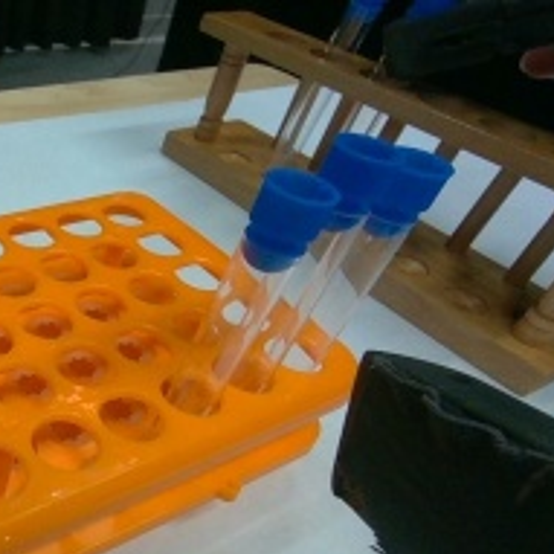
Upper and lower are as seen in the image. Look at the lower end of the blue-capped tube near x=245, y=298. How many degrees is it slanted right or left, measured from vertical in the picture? Left by 28 degrees
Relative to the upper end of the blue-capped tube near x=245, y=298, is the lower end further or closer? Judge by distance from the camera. Further
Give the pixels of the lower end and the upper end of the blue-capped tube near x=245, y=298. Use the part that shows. x=185, y=411 and x=312, y=175
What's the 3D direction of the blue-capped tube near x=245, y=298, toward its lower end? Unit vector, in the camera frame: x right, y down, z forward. (-0.37, 0.74, 0.55)
